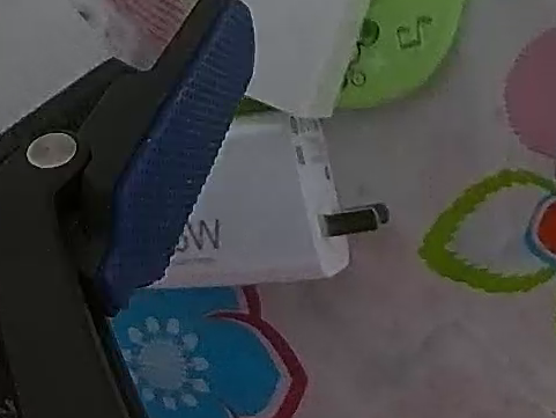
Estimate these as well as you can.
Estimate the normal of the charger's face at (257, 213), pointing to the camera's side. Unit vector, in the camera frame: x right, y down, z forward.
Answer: (-0.34, 0.13, -0.93)
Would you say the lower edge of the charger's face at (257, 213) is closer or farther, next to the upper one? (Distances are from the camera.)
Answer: farther
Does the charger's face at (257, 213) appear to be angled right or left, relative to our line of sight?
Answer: left
